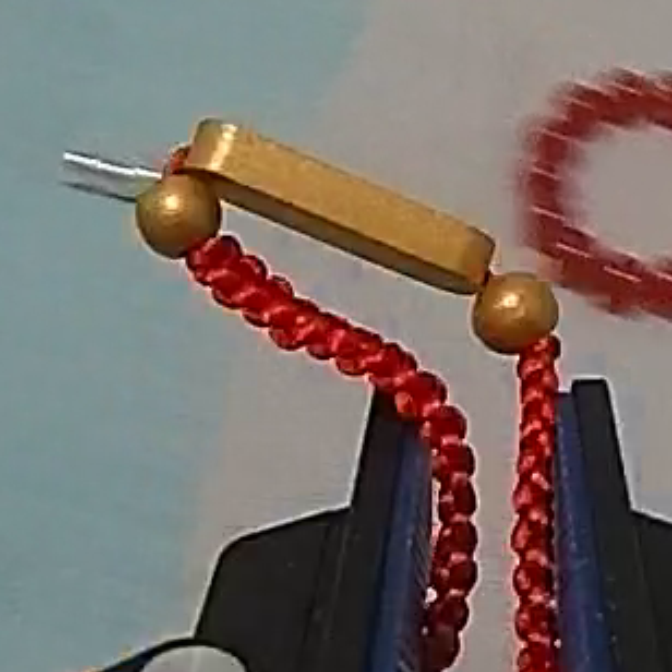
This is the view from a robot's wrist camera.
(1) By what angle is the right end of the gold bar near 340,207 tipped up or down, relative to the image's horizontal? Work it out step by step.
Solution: Ends: right 493,263; left 186,149
Result: 20° down.
